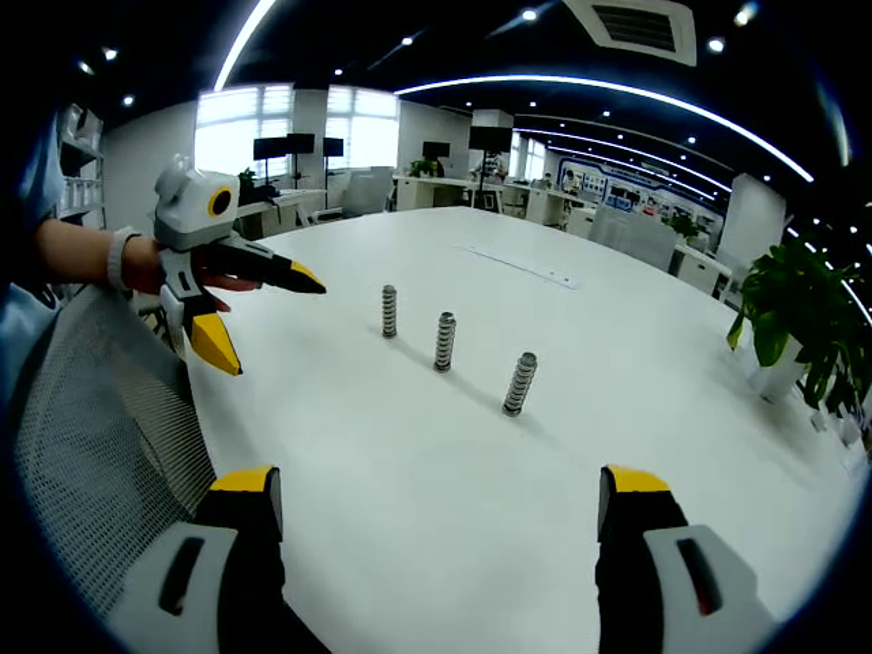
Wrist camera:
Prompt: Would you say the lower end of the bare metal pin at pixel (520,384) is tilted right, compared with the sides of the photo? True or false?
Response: False

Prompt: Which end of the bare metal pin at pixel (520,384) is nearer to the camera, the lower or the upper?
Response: Upper

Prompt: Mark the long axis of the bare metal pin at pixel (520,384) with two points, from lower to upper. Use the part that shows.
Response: (509,415) and (530,353)

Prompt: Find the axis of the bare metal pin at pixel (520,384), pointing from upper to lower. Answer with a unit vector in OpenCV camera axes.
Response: [-0.08, 0.85, 0.51]

